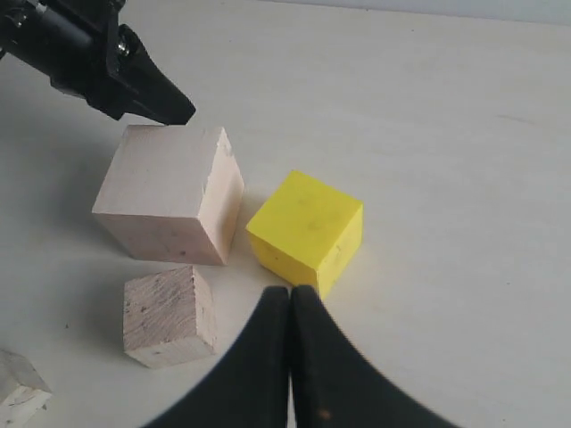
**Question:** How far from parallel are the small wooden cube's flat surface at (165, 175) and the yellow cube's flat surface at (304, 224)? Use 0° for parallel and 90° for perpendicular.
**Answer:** 1 degree.

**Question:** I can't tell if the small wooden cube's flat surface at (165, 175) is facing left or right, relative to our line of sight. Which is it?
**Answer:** Left.

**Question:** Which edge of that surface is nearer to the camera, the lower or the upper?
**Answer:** Lower.

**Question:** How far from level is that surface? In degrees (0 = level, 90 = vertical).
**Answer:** 1 degree.

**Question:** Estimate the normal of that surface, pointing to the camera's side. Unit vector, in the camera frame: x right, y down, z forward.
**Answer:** [-0.11, -0.51, -0.85]

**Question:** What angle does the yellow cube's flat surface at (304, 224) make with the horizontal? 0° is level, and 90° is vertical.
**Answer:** 0 degrees.

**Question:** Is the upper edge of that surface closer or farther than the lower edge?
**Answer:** Farther.

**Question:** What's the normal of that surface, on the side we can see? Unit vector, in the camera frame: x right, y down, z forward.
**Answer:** [-0.12, -0.51, -0.85]

